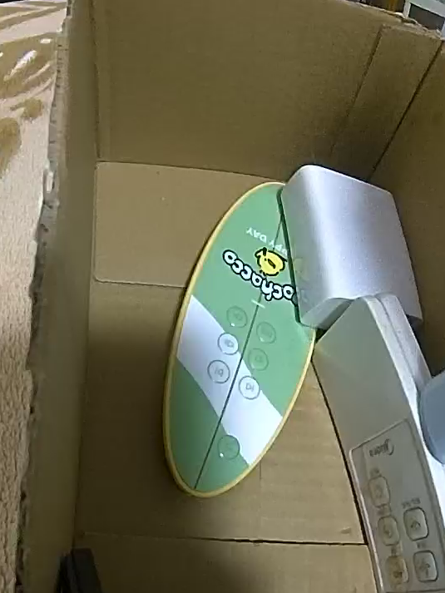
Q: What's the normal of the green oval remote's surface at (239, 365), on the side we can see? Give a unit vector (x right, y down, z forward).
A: [0.24, -0.42, -0.88]
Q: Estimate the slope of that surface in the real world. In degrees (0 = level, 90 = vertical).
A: 11°.
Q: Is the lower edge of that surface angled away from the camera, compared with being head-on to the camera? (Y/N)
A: N
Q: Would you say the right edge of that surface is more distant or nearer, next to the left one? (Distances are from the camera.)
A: More distant.
